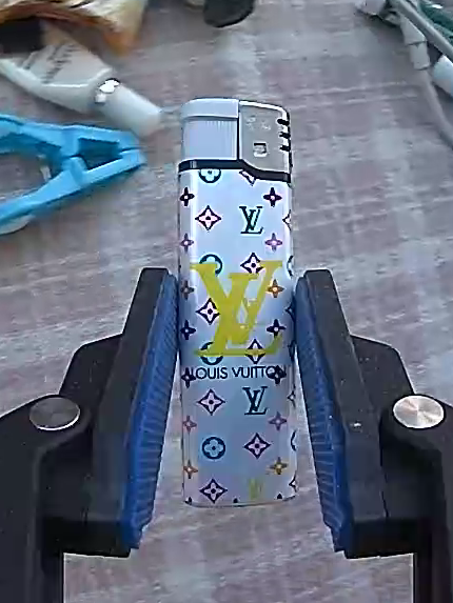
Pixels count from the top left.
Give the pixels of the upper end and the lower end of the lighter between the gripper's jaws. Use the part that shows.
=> <236, 99> and <237, 507>
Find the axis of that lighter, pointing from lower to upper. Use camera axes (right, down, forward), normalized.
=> [0.00, -1.00, 0.02]
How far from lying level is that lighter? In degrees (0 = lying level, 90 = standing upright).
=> 4 degrees
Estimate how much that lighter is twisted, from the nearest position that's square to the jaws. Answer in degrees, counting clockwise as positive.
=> 0
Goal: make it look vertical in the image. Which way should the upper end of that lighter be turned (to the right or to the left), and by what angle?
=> 0 degrees
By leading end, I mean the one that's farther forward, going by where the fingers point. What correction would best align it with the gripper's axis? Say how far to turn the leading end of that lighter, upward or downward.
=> Turn it downward by 57 degrees
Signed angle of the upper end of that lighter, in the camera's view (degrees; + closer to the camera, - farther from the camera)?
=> -1
